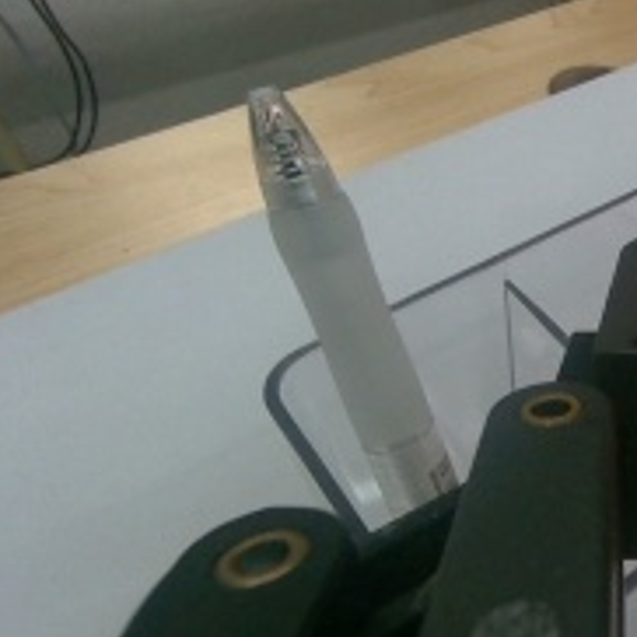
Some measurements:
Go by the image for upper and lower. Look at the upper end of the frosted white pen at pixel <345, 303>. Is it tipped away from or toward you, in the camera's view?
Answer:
toward me
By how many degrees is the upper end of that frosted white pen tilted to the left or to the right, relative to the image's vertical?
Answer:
to the left by 22 degrees
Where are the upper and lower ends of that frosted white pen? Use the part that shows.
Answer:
<260, 88> and <426, 504>
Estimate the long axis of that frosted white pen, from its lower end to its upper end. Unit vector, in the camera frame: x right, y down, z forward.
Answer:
[-0.34, -0.89, -0.29]
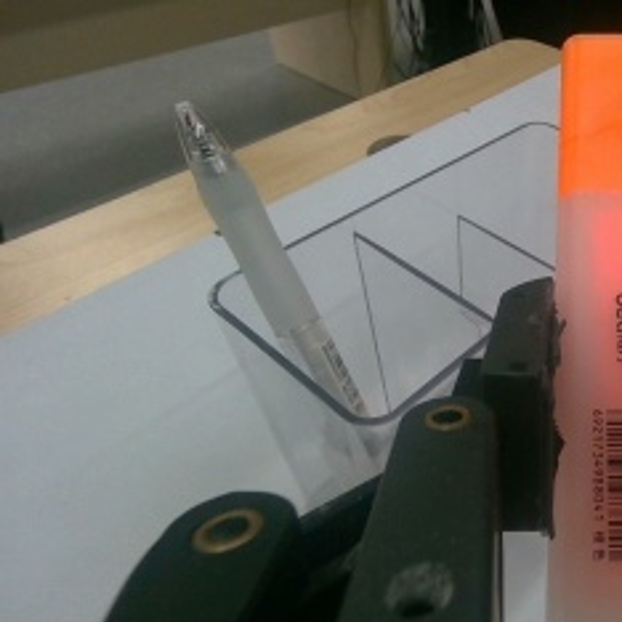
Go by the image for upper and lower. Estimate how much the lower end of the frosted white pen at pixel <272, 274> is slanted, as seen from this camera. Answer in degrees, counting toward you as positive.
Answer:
-12
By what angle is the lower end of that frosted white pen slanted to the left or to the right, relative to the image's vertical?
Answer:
to the right by 29 degrees
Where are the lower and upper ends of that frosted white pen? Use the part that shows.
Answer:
<354, 420> and <178, 104>
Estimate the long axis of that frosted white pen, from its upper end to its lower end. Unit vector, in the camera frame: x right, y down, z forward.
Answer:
[0.43, 0.86, 0.26]
